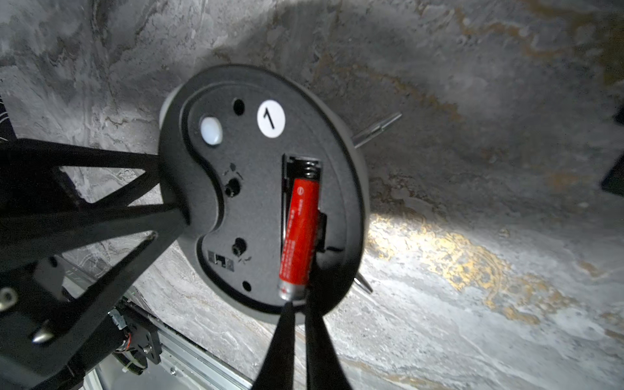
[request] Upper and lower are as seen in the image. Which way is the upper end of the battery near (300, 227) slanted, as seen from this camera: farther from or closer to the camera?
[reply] closer
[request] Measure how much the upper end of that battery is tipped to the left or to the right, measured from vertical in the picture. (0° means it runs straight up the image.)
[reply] 6 degrees right
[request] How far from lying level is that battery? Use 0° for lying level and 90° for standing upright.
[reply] 16 degrees
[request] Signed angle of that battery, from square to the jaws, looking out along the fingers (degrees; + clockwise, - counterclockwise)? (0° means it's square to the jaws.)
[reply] 7
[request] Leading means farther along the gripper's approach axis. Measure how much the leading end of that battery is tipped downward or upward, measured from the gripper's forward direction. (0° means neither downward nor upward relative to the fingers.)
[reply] 68 degrees up
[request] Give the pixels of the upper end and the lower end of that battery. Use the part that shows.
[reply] (308, 160) and (292, 301)
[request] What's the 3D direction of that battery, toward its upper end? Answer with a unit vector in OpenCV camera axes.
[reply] x=0.12, y=-0.99, z=-0.09
